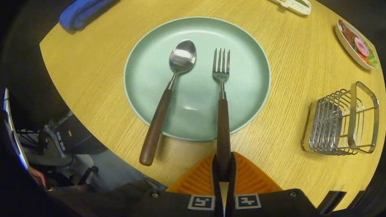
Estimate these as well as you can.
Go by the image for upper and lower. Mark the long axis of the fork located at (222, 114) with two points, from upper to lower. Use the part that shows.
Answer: (220, 48) and (225, 180)
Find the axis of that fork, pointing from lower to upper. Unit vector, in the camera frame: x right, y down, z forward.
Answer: x=0.10, y=-0.79, z=0.61
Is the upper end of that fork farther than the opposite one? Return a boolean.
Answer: true
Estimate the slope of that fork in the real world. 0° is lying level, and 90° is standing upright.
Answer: 24 deg
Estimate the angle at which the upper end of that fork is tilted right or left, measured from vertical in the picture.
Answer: left by 2 deg
